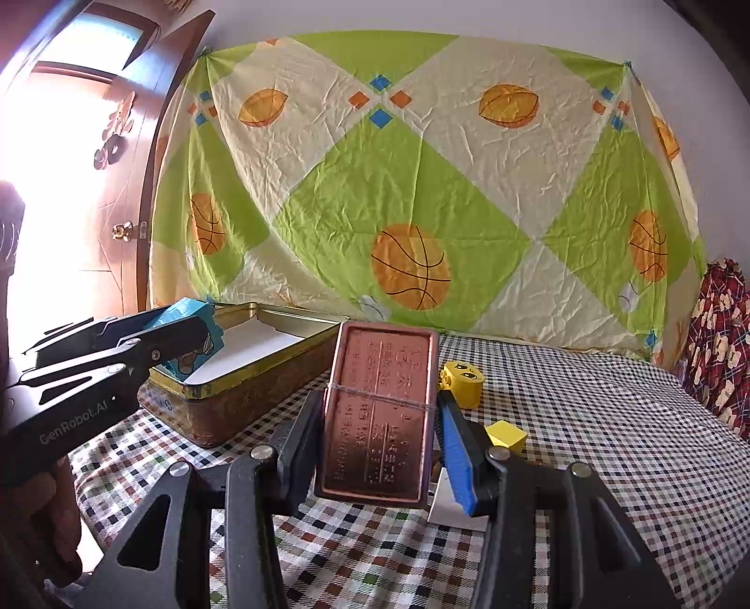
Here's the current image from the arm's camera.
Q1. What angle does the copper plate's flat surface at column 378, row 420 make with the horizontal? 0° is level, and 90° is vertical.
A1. 49 degrees

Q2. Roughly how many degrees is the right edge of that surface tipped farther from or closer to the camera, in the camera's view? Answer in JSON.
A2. {"direction": "closer", "degrees": 1}

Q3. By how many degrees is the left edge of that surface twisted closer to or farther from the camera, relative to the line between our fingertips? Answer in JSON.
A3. {"direction": "farther", "degrees": 1}

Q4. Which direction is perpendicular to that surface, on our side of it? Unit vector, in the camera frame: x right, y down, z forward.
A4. (-0.02, -0.51, -0.86)

